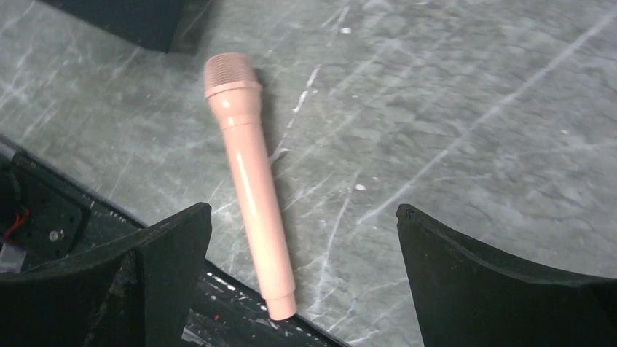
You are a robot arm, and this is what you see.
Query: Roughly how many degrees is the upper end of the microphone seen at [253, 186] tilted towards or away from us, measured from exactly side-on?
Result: towards by 5°
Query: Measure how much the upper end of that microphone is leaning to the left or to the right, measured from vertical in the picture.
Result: left by 13°
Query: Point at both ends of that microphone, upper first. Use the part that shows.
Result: [223, 53] and [285, 319]
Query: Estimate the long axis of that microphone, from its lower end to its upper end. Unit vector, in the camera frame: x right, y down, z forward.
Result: x=-0.21, y=-0.97, z=-0.07
